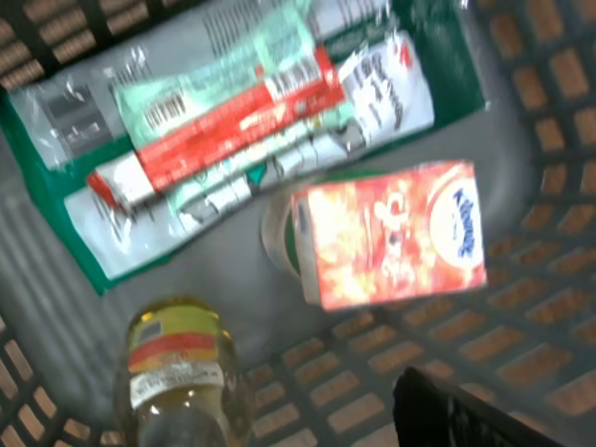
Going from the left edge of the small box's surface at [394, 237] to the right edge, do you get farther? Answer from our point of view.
yes
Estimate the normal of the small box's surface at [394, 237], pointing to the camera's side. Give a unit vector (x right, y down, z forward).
x=0.30, y=0.00, z=-0.95
